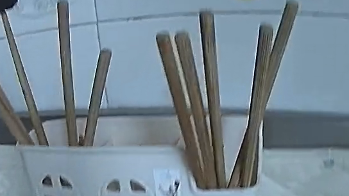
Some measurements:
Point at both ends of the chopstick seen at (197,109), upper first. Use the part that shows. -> (181,31) and (212,188)
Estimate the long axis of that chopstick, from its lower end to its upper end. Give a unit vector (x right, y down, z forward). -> [-0.18, -0.72, -0.67]
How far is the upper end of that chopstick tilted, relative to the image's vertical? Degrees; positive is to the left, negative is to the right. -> 11
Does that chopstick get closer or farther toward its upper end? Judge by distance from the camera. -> Closer.
